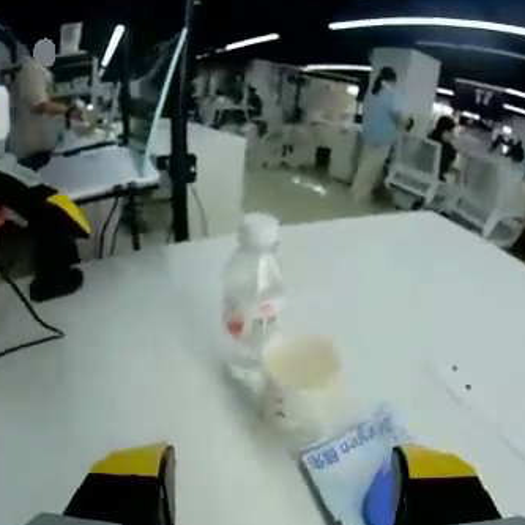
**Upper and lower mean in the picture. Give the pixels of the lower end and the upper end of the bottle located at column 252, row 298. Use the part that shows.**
column 243, row 383 and column 262, row 214

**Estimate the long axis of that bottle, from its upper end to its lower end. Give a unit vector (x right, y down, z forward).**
[-0.11, 0.92, 0.36]

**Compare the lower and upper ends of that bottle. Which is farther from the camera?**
lower

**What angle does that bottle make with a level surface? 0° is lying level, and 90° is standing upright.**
82°

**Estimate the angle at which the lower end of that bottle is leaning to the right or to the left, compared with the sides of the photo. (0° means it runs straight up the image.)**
6° left

